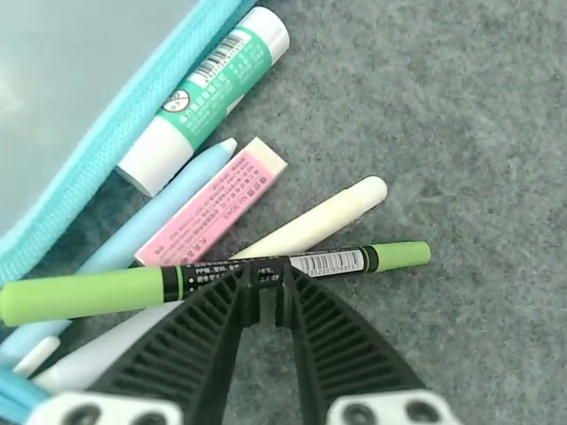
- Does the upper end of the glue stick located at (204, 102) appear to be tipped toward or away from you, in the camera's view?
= away from me
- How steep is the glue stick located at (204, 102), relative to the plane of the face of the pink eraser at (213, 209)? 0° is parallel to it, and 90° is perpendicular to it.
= 0°
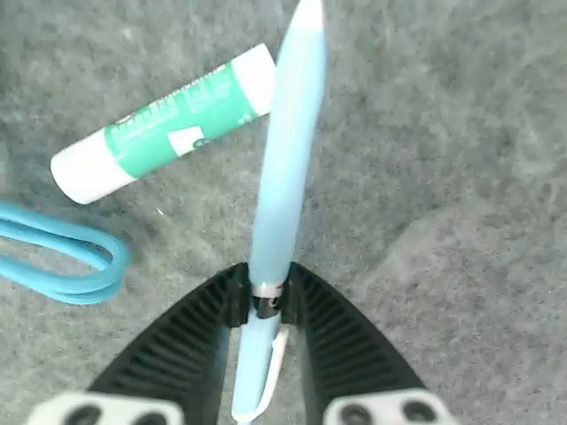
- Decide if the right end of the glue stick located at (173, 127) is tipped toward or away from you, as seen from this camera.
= toward me
